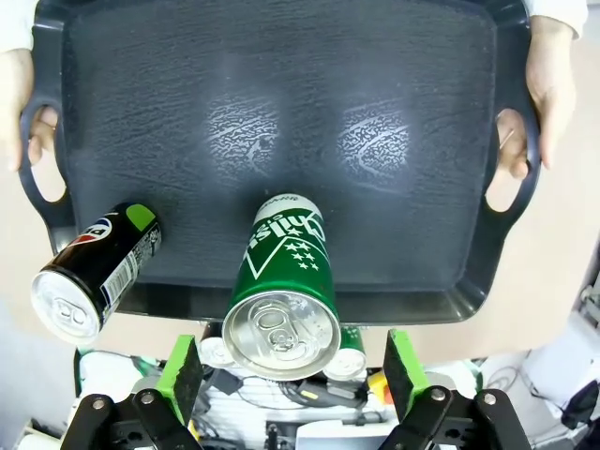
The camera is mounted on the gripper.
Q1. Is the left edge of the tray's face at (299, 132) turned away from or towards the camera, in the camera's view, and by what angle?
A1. 1° towards.

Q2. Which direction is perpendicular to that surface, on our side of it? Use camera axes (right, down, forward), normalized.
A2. x=0.01, y=0.39, z=-0.92

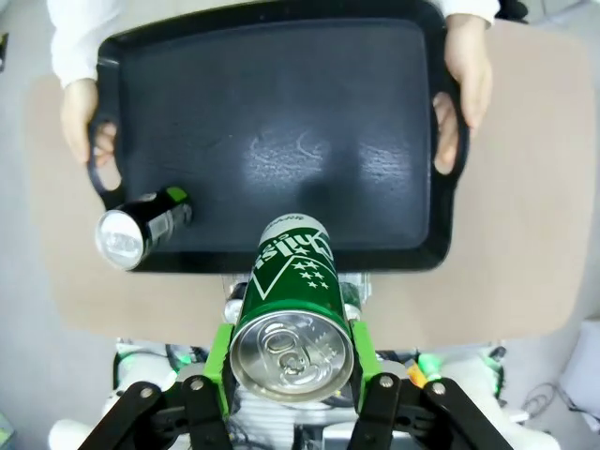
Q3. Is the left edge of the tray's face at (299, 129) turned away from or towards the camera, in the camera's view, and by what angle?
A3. 6° away.

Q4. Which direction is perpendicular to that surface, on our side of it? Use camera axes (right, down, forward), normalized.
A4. x=-0.10, y=0.25, z=-0.96

